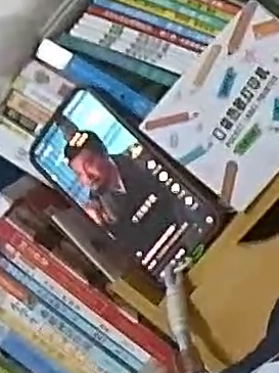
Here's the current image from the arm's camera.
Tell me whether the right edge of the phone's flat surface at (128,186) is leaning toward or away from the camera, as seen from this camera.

toward the camera

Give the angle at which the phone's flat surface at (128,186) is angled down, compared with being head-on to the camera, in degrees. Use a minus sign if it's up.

1

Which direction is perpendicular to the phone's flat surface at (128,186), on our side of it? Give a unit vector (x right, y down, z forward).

(-0.40, 0.02, -0.92)

